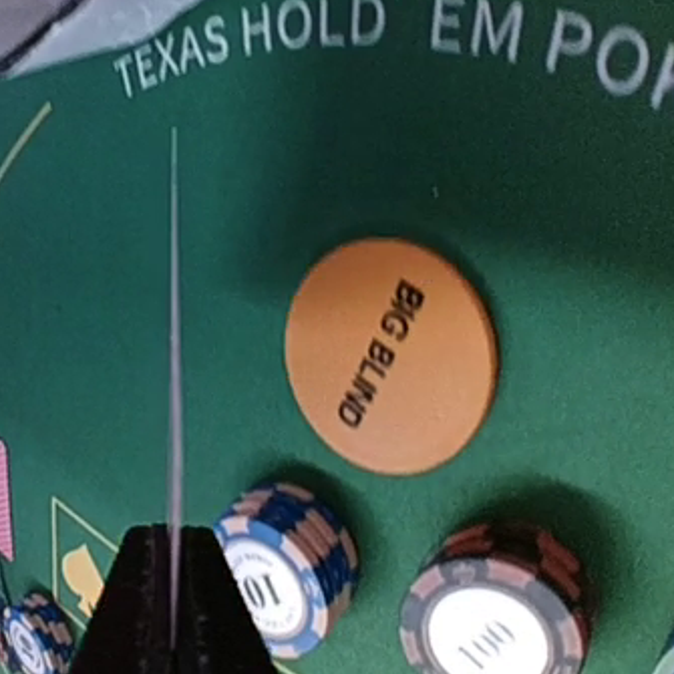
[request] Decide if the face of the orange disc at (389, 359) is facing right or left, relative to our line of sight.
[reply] left
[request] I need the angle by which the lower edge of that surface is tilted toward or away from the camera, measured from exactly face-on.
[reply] away by 16°
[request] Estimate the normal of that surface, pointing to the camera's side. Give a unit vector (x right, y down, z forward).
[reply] x=-0.56, y=0.21, z=-0.80
